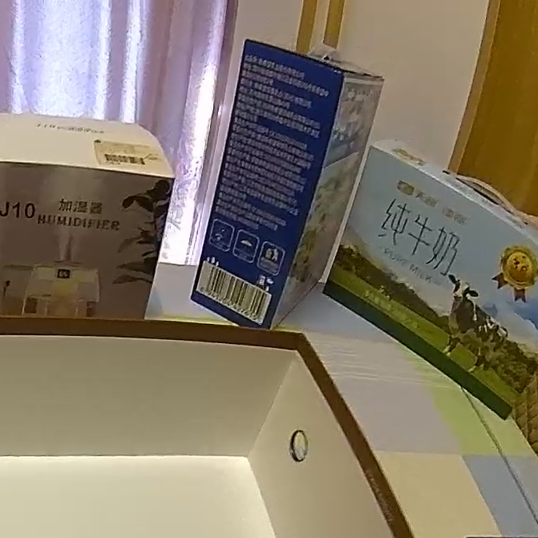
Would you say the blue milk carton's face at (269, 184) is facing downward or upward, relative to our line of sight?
down
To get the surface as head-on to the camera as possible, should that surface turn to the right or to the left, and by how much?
turn it 20° right
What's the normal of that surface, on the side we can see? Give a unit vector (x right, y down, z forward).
x=-0.34, y=0.29, z=-0.89
